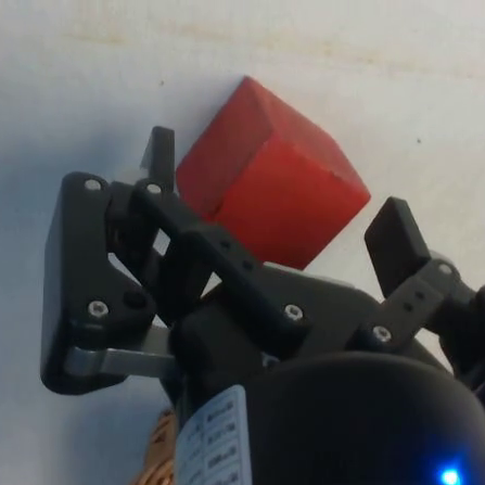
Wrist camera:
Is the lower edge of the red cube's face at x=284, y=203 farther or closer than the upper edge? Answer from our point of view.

Farther

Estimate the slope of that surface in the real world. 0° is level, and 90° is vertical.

1°

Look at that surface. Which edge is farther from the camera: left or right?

Right

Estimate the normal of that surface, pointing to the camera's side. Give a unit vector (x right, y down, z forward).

[0.19, 0.58, -0.79]

